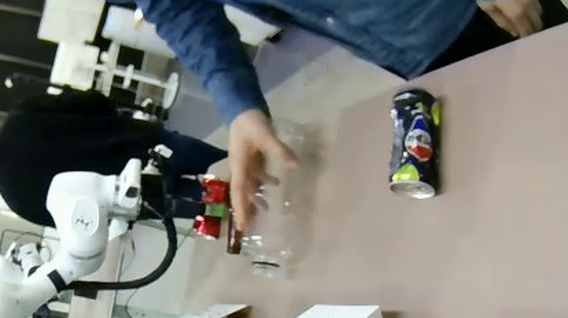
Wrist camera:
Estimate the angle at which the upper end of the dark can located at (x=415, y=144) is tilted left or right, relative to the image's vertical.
Right by 1 degree
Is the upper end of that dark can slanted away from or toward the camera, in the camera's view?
Away
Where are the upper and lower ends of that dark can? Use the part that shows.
(x=415, y=90) and (x=413, y=197)
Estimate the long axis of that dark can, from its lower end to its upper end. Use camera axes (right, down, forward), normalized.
(0.11, -0.95, 0.30)
